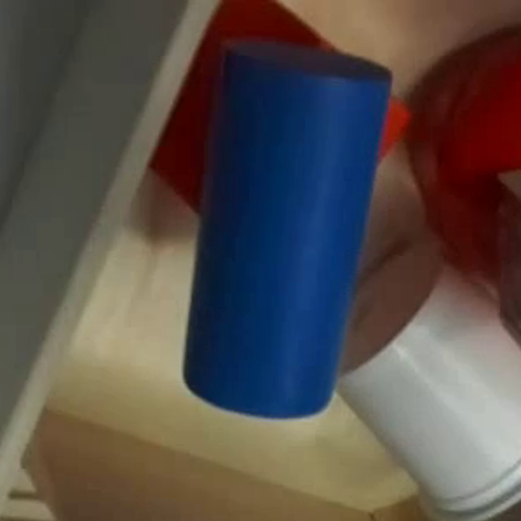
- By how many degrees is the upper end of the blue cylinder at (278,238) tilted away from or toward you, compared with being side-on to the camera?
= toward by 13 degrees
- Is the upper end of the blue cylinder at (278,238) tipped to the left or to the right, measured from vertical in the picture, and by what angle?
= right by 8 degrees
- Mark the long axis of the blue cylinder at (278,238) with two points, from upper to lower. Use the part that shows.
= (304,46) and (253,415)
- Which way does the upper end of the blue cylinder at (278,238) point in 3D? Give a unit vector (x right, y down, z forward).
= (0.14, -0.96, -0.24)
